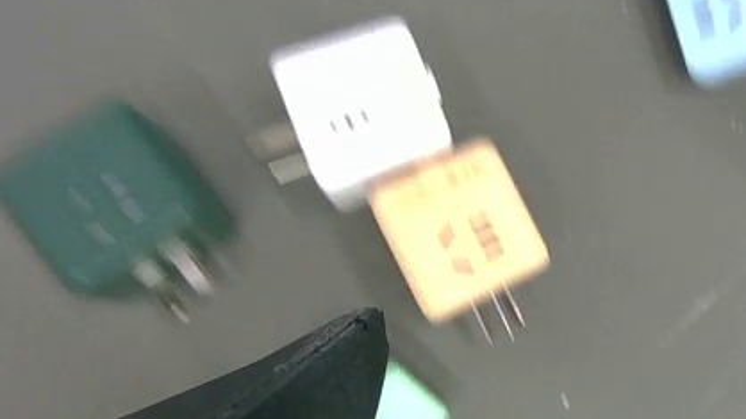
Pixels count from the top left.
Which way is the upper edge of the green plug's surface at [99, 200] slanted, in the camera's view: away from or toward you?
Away from me.
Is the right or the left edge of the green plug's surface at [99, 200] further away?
The left edge.
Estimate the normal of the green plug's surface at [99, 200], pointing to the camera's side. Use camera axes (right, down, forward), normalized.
[-0.07, -0.20, -0.98]
